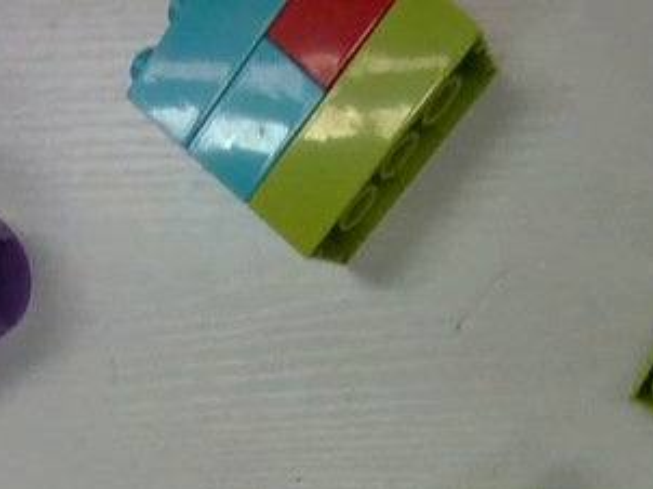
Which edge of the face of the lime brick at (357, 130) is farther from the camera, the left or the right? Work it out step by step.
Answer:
Normal (right, down, forward): (-0.30, -0.07, -0.95)
Result: the left edge
